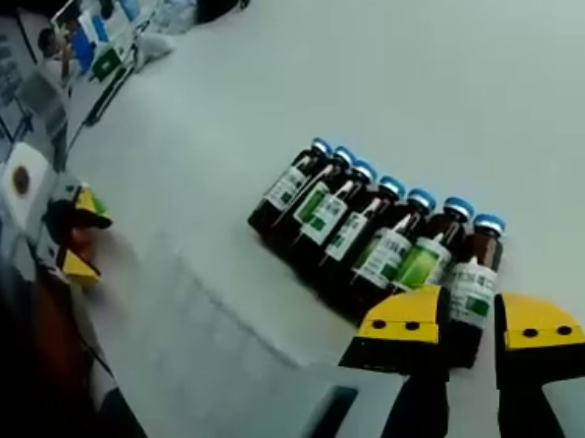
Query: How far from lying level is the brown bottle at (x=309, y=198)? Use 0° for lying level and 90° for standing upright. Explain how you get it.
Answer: Ends: upper (x=350, y=151); lower (x=270, y=246)
Axis, lower to upper (right, down, forward): (0.65, -0.75, 0.07)
Up: (-0.47, -0.47, -0.74)
Result: 0 degrees
